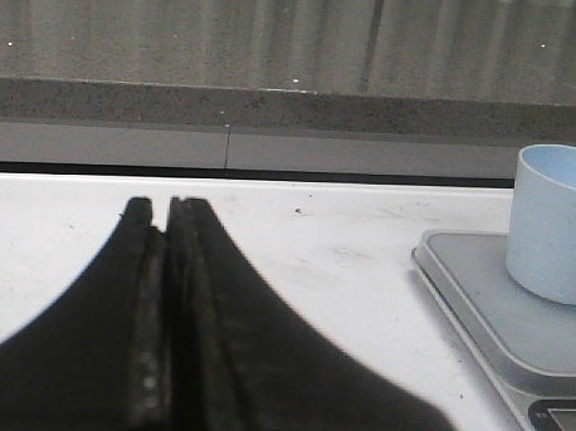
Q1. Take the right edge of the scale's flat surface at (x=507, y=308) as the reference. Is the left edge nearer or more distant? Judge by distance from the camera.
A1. Nearer

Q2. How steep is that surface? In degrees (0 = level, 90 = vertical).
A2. 2°

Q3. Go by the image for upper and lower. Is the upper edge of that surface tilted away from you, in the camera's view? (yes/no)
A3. Yes

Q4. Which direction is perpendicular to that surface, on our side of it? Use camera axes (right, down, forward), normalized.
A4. [0.13, -0.86, -0.49]

